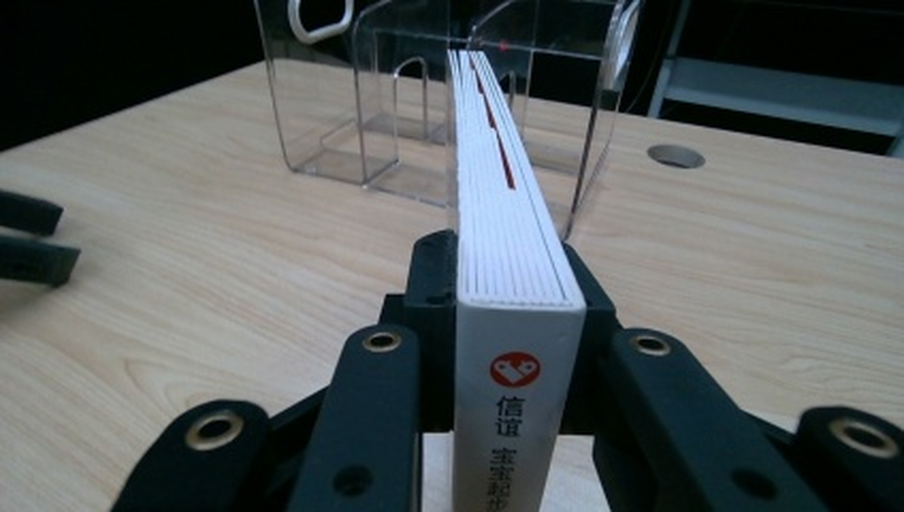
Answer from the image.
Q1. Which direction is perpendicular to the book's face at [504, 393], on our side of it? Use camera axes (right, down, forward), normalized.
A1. (0.00, 0.46, -0.89)

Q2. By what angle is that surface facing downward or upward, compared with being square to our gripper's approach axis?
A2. 10° down.

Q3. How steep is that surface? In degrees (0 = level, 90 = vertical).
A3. 79°.

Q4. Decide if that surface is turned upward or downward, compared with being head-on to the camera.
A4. Down.

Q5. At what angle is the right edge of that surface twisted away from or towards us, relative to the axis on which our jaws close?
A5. 0°.

